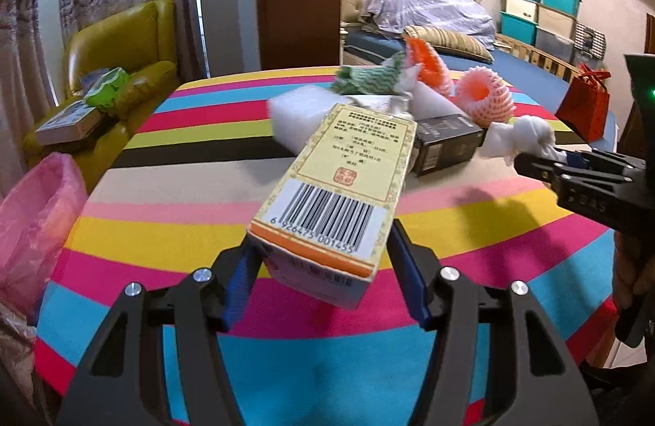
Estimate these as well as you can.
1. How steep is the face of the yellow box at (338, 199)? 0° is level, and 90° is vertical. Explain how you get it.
Normal (right, down, forward): x=-0.01, y=-0.57, z=-0.82
Up: x=0.00, y=-0.66, z=-0.75
Result: 6°.
